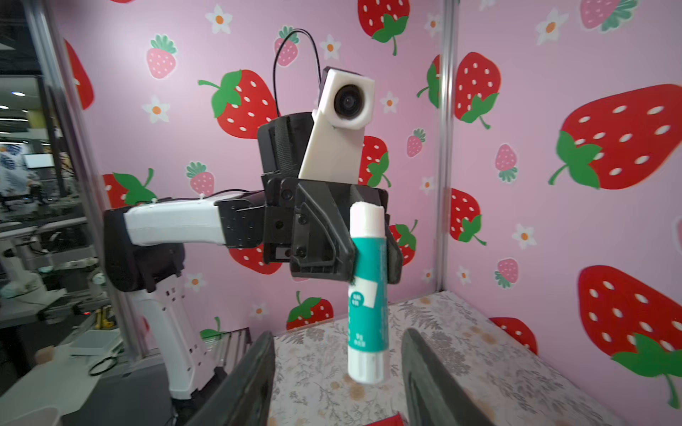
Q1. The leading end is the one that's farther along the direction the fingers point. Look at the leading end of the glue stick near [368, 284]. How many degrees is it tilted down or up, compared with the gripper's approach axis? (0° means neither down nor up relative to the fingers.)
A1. Up by 51°

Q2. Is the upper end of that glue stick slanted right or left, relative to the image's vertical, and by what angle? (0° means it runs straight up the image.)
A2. Right by 1°

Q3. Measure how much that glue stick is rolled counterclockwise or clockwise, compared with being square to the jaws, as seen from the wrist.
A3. Clockwise by 2°

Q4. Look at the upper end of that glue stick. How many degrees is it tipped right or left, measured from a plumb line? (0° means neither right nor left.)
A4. Right by 3°

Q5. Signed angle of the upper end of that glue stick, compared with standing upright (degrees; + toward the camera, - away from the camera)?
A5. -27

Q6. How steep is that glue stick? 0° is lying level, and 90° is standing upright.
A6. 63°

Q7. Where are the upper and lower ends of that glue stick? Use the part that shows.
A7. [369, 201] and [367, 384]

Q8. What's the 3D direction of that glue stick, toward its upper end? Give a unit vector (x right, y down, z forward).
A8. (0.04, -0.98, 0.21)

